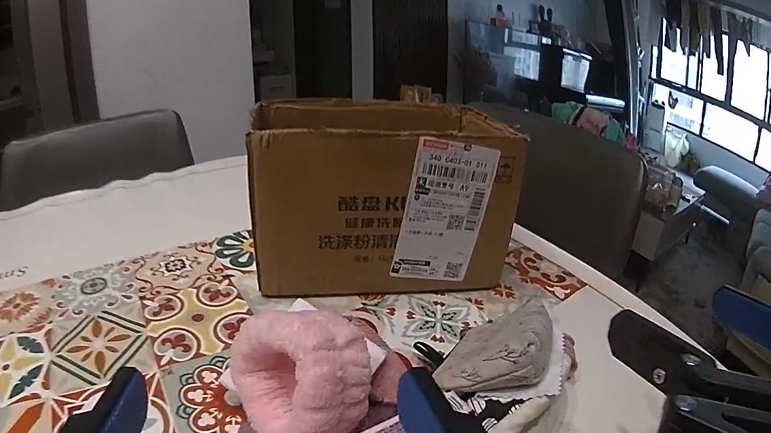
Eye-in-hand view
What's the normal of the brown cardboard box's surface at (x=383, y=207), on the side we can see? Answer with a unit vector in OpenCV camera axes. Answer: x=0.21, y=0.44, z=-0.88
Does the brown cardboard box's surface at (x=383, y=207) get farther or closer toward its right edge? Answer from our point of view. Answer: Farther.
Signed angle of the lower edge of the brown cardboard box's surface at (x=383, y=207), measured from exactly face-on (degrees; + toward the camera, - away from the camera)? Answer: -25
